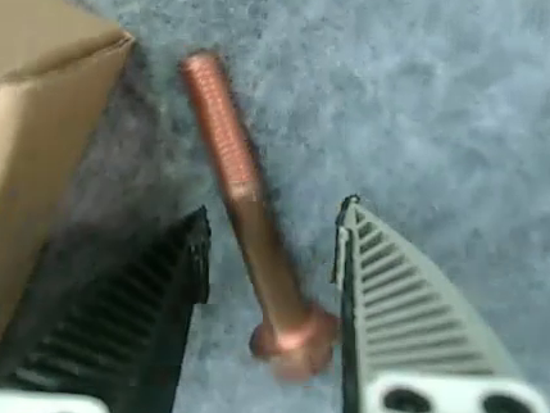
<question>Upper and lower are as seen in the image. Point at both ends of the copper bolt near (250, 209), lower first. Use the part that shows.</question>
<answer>(308, 378) and (197, 52)</answer>
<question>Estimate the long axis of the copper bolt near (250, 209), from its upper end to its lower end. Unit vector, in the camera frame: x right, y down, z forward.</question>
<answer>[0.31, 0.92, 0.24]</answer>
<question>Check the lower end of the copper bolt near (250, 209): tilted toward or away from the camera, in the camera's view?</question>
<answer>Away</answer>
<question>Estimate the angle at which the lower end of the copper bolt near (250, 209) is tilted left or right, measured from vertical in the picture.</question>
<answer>19 degrees right</answer>
